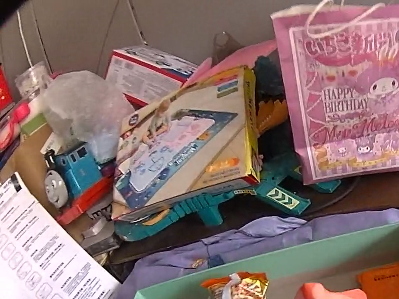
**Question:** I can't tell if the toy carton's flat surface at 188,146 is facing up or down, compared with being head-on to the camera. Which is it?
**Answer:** up

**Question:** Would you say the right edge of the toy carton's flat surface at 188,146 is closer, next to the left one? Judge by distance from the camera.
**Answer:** yes

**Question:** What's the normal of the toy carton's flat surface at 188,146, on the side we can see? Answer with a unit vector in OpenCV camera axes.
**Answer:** [-0.54, -0.37, -0.75]

